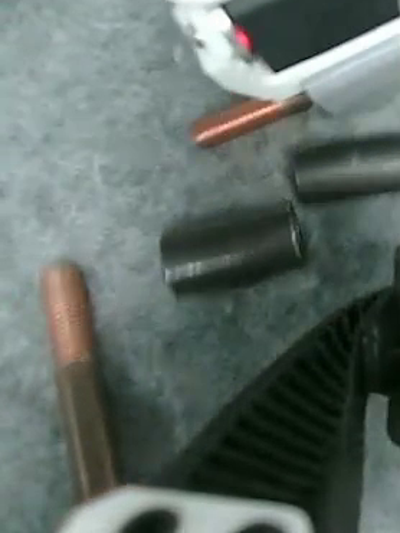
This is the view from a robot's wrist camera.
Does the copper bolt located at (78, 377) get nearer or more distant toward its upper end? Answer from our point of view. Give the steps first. Ends: upper (60, 262); lower (97, 496)
Axis, lower to upper (right, down, forward): (-0.23, -0.82, 0.52)
Result: More distant
